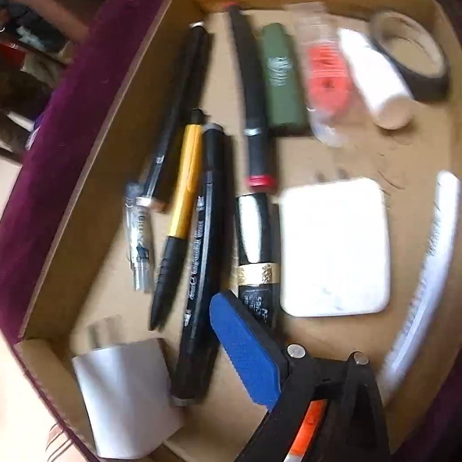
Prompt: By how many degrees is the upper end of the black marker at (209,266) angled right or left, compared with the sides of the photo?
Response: 7° right

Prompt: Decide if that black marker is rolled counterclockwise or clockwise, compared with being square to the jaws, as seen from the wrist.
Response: Clockwise

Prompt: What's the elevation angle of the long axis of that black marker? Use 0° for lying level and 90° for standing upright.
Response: 2°

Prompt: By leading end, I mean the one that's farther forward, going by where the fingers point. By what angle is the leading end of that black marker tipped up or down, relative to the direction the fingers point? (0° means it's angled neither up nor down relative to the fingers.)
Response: 63° up

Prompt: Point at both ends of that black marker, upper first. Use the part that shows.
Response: (216,123) and (180,405)

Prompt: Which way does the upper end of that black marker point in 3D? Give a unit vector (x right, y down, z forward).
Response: [0.07, -0.97, 0.21]

